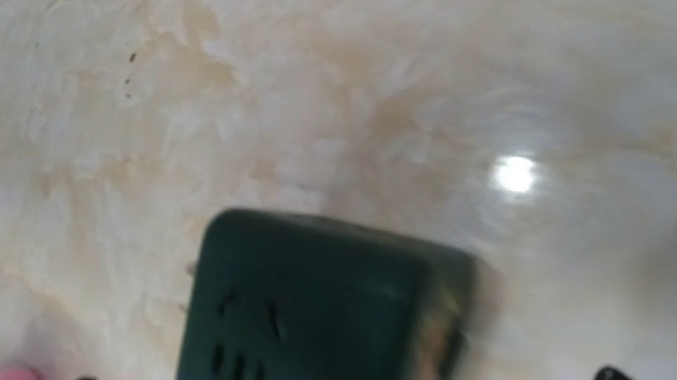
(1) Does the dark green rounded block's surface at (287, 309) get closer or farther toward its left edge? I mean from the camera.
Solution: Farther.
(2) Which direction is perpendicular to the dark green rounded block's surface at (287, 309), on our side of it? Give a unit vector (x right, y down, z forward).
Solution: [-0.45, -0.12, -0.89]
